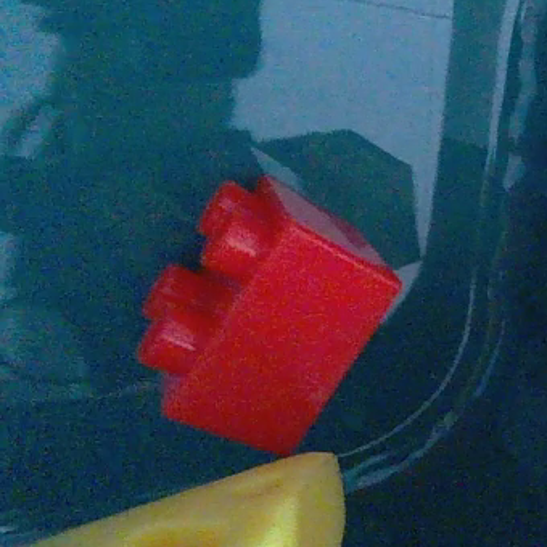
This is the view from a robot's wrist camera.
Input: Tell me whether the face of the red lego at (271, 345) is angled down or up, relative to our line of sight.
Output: Down
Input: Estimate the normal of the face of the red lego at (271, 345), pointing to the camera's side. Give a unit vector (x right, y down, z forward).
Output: (0.08, 0.36, -0.93)
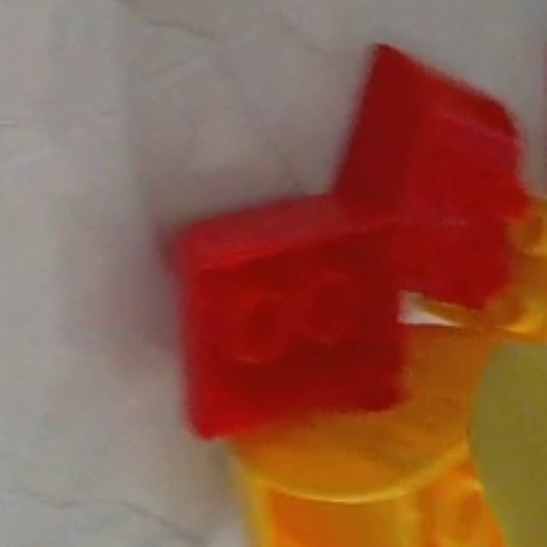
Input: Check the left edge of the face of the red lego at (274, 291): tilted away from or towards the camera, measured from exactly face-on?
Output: Towards
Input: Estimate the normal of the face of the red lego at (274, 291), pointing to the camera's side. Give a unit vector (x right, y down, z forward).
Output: (0.66, 0.22, -0.72)
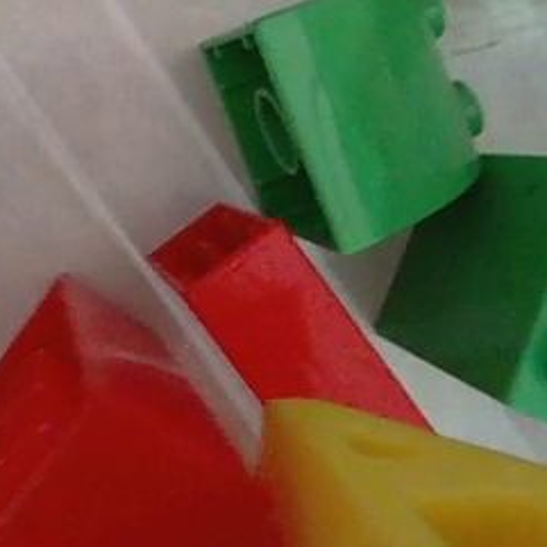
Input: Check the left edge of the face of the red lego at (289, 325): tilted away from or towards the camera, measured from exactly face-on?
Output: Towards
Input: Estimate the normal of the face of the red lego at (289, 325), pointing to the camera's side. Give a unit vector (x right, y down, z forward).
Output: (0.27, 0.23, -0.93)
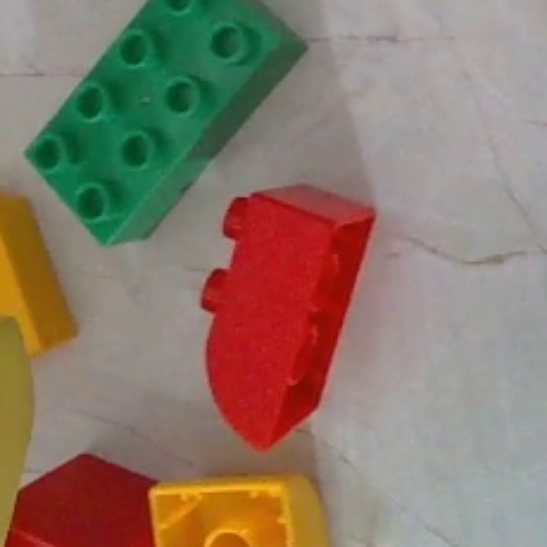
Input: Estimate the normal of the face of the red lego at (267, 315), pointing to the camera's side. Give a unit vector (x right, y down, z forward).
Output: (-0.36, 0.15, -0.92)
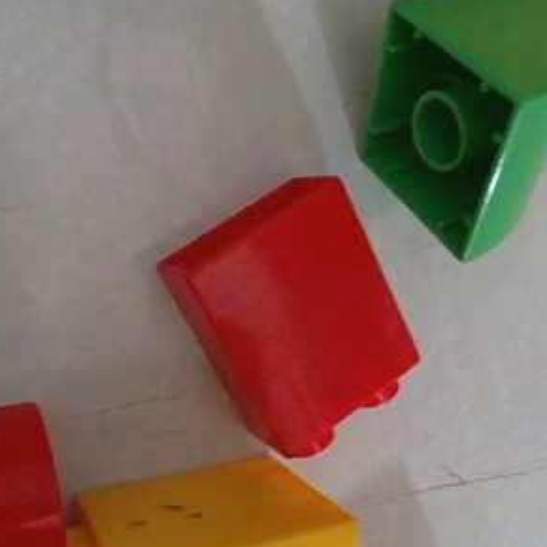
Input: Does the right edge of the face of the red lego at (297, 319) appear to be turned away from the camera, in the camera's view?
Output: Yes
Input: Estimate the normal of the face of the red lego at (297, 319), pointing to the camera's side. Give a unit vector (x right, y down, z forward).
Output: (0.42, 0.11, -0.90)
